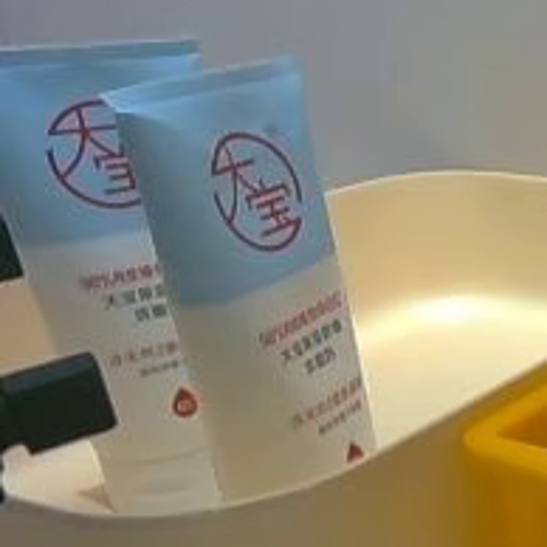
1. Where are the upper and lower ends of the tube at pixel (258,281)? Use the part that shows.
(204,69) and (309,481)
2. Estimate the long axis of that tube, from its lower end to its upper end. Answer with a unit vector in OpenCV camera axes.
[-0.20, -0.97, -0.12]
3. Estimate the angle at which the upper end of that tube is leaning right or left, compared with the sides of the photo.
left by 14°
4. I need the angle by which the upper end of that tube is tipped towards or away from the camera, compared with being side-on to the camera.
towards by 7°
